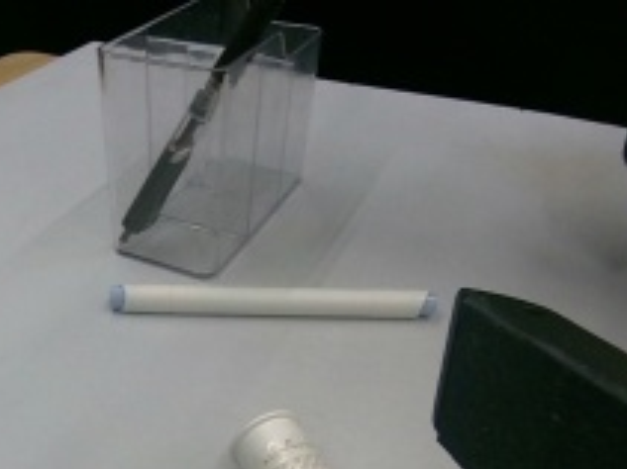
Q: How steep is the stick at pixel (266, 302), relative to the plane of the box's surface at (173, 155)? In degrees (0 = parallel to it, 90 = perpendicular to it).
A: 21 deg
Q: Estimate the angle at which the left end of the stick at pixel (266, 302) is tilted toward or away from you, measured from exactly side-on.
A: 5 deg toward
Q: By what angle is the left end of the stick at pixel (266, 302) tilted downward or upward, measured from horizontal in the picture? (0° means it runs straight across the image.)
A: 2 deg up
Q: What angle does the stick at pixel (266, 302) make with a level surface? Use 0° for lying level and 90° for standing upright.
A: 0 deg
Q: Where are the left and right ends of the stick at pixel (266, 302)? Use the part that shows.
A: (111, 298) and (432, 307)
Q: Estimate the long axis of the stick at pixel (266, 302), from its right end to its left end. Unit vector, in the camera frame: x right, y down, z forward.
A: [-0.99, -0.04, -0.14]
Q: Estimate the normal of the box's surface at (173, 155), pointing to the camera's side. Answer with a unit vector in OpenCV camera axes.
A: [-0.26, 0.48, -0.84]
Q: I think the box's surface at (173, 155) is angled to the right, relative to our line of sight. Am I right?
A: no
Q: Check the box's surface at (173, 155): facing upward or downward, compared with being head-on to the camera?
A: down
